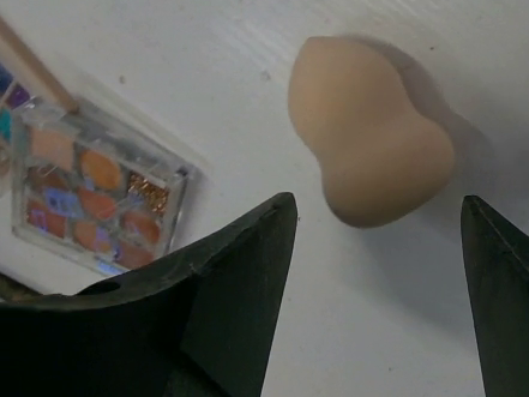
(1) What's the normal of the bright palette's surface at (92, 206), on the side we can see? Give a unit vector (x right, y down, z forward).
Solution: (-0.36, 0.58, -0.74)
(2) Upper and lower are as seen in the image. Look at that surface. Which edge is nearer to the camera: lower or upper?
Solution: Upper
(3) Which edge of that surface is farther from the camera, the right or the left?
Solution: Left
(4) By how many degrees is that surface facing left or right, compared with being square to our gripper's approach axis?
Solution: Left by 8 degrees
